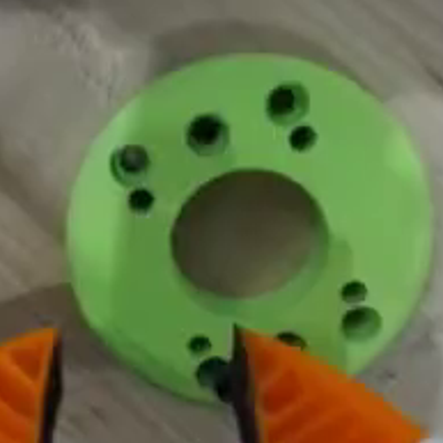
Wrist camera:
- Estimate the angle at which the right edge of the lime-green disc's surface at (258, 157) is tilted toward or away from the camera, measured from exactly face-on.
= Away from the camera by 6 deg
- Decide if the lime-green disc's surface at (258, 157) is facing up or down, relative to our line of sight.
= Down
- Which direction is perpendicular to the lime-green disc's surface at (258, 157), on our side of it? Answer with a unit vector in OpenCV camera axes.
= (0.06, 0.25, -0.97)
